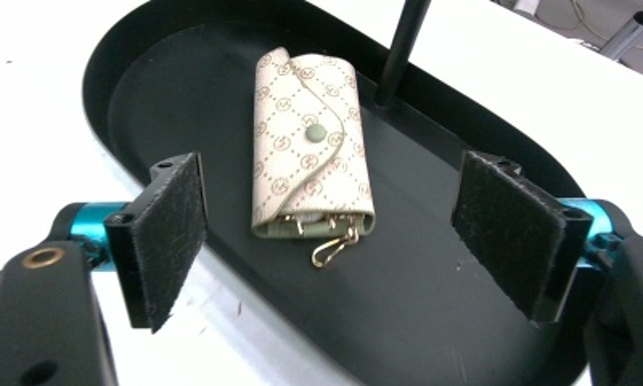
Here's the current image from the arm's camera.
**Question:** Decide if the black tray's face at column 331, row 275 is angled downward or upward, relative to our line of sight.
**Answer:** Upward.

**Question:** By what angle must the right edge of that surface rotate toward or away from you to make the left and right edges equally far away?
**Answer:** Turn it 8 degrees toward me.

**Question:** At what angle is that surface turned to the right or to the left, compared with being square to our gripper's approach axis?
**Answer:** 3 degrees to the right.

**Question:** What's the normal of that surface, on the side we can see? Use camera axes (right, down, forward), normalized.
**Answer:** [0.10, -0.44, -0.89]

